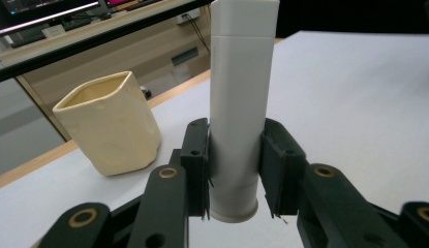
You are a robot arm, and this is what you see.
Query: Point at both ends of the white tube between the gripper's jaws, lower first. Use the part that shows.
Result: 228,222 and 245,0
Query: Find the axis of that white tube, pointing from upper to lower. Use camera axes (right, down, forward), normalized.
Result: [-0.04, 0.95, 0.32]
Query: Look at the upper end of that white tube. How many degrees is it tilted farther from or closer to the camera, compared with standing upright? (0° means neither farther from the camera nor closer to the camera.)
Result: Farther by 15 deg
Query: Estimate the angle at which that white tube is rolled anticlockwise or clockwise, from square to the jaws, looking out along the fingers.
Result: Clockwise by 2 deg
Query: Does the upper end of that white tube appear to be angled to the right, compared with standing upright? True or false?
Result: True
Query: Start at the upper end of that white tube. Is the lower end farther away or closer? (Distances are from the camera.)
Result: Farther away
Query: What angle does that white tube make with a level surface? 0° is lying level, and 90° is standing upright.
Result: 67 deg
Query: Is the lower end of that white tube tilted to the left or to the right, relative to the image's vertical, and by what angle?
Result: Left by 4 deg
